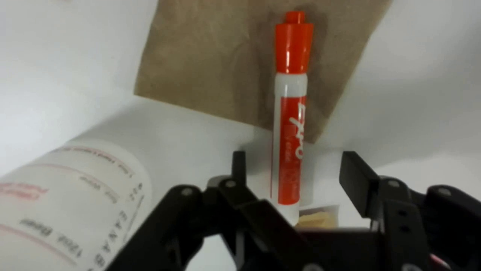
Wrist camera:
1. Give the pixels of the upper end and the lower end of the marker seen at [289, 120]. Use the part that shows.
[294, 11] and [283, 223]
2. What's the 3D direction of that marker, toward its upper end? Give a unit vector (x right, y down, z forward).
(-0.02, -0.93, -0.38)
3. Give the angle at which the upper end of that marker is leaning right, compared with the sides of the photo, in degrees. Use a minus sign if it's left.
3
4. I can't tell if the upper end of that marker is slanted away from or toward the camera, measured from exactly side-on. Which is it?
toward
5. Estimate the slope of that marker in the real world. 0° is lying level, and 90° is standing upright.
1 degree
